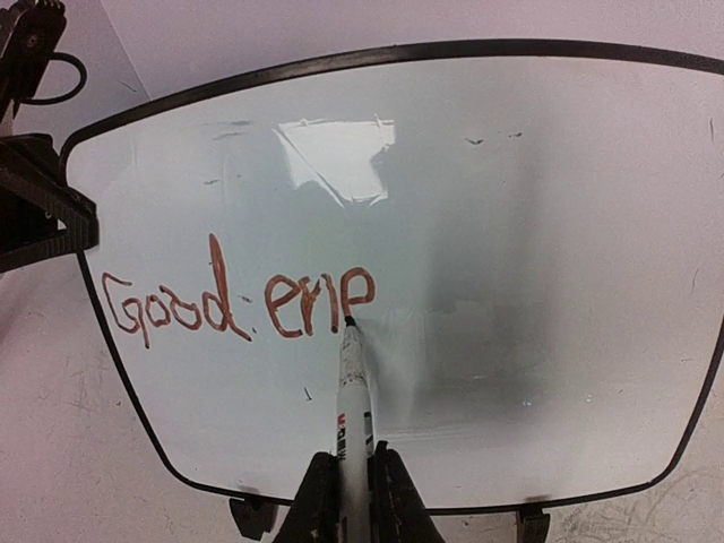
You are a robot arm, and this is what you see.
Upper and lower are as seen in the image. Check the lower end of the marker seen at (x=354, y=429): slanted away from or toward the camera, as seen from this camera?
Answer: Toward
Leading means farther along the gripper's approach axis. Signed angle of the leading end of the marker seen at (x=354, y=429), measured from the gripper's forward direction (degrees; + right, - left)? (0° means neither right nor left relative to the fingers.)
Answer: -1
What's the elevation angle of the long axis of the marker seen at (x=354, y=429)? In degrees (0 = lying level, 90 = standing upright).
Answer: 29°
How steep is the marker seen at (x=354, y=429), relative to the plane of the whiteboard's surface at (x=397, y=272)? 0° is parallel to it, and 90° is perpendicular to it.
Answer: 79°
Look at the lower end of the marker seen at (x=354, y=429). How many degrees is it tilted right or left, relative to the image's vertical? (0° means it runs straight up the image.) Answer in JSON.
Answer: {"direction": "right", "degrees": 1}
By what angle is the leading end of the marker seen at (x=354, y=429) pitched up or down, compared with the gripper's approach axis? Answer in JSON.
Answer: {"direction": "down", "degrees": 4}
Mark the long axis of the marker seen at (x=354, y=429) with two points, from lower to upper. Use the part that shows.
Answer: (x=356, y=542) and (x=351, y=317)
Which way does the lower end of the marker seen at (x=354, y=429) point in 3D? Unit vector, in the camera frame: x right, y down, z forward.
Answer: [0.03, 0.37, -0.93]
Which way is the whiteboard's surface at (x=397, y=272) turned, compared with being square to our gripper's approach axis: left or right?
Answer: Left
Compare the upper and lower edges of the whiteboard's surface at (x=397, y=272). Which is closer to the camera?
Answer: The upper edge
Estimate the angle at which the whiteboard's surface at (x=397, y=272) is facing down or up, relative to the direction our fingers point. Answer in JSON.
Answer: {"direction": "up", "degrees": 5}
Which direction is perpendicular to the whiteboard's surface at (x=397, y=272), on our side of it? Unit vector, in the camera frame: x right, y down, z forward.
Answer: [-0.15, 0.35, -0.92]
